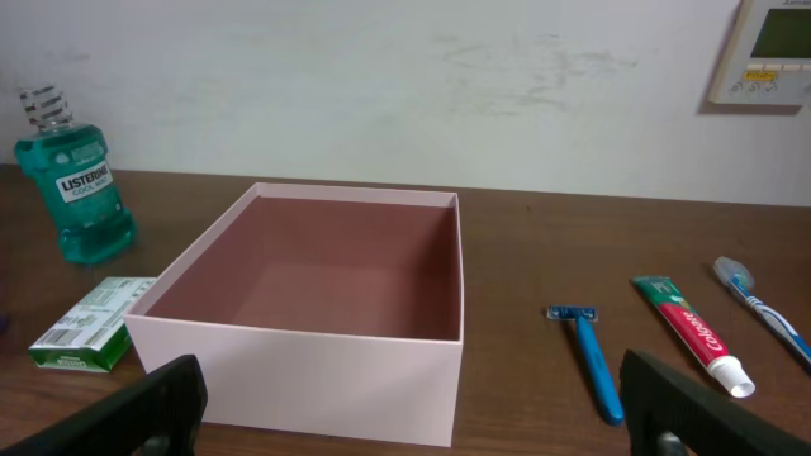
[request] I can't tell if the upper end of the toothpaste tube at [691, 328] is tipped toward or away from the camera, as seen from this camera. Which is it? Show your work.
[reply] Ends: upper [644, 272]; lower [748, 395]
Axis, lower to upper (right, down, forward): (0.08, -0.43, 0.90)
Result: away
